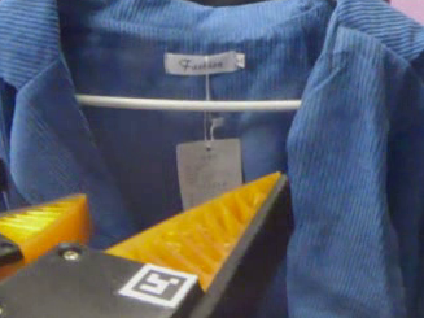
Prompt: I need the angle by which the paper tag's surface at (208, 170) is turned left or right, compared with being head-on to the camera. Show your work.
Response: Normal (right, down, forward): [0.08, 0.39, -0.92]
Result: right by 5°

